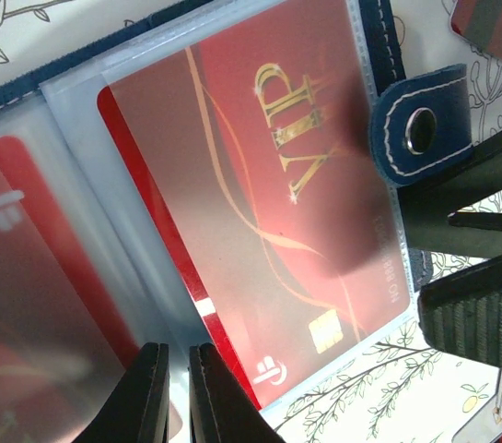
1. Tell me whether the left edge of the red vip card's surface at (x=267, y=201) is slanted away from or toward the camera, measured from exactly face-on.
Toward the camera
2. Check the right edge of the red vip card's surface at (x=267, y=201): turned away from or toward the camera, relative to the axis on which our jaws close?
Away from the camera
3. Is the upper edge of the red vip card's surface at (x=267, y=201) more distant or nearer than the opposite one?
Nearer
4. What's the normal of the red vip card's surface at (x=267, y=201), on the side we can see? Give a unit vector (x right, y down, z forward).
[0.51, 0.25, -0.82]
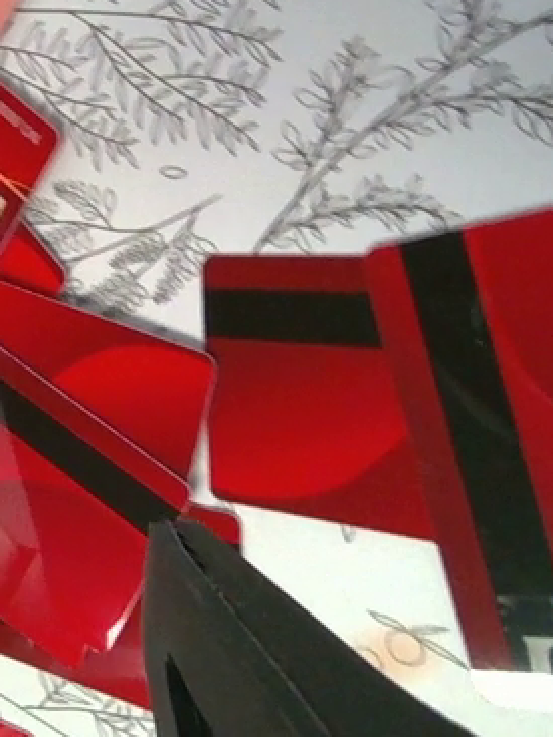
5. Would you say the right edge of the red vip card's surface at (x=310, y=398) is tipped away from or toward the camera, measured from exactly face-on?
Toward the camera
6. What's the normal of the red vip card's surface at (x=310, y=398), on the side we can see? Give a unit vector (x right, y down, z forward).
[-0.36, 0.20, -0.91]
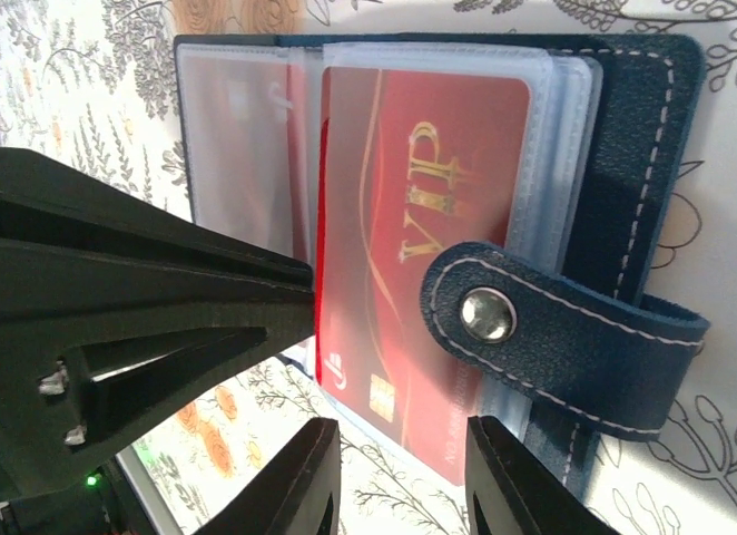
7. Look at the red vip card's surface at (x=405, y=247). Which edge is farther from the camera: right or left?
The left edge
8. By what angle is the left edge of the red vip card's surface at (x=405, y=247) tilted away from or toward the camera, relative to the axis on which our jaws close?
Away from the camera by 40 deg
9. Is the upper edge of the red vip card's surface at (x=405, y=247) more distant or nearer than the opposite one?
Nearer
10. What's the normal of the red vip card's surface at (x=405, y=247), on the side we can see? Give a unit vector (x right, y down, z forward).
[-0.71, 0.21, -0.67]
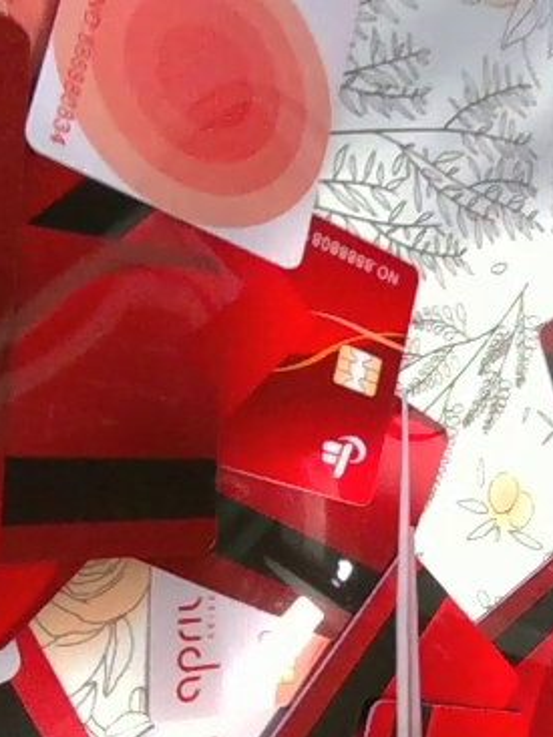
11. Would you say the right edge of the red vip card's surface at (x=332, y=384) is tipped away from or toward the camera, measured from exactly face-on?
Away from the camera
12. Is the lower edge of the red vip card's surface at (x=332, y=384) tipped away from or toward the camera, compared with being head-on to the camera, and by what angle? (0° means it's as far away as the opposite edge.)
Toward the camera by 2 deg
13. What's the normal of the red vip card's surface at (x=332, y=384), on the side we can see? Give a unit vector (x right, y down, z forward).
[0.53, -0.05, -0.85]
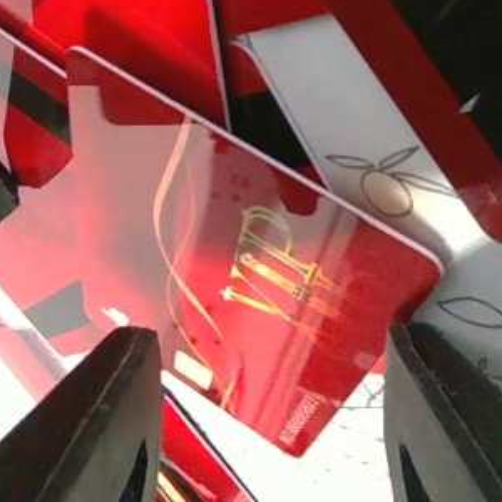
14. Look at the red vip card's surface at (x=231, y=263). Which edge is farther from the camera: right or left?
The left edge
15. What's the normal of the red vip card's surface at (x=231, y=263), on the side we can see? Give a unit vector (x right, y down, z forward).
[-0.62, 0.64, -0.45]
